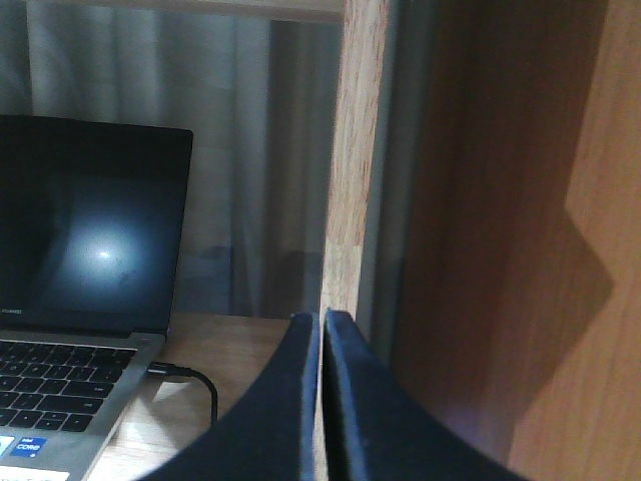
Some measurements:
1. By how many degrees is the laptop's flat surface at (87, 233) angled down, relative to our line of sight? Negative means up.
-12
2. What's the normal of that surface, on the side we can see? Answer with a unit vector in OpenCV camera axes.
(0.02, -0.18, -0.98)
